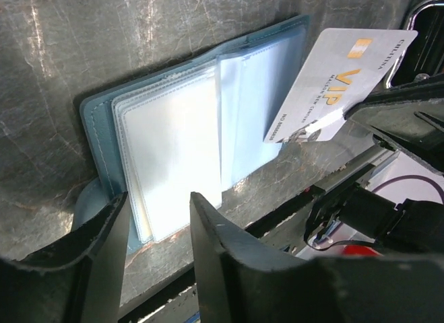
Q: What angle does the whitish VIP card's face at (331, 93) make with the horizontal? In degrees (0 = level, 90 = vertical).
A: 39°
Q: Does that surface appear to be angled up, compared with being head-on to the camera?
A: No
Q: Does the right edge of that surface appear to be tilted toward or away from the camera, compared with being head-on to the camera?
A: Away from the camera
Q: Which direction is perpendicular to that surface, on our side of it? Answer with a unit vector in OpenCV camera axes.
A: x=0.19, y=0.82, z=-0.53
